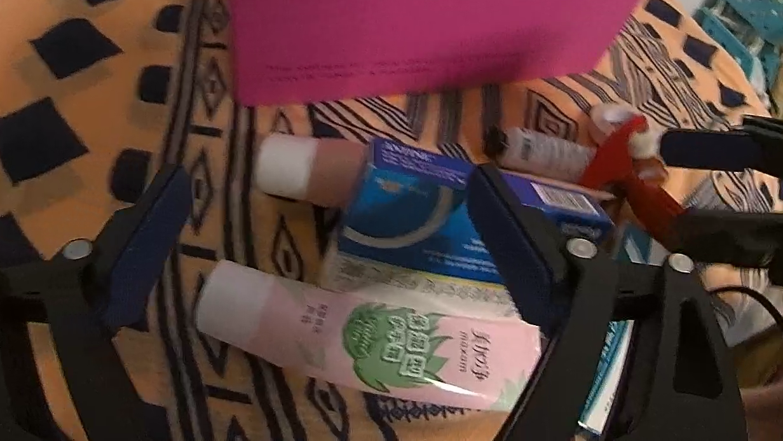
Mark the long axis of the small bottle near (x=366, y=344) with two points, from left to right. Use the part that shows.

(x=201, y=292) and (x=538, y=363)

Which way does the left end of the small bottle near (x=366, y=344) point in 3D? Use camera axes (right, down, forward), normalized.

(-0.92, -0.29, -0.27)

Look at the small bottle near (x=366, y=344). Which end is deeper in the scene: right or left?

the right end

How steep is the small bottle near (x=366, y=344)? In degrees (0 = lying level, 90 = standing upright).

8 degrees

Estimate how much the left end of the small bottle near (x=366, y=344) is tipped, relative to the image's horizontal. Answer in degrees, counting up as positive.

12

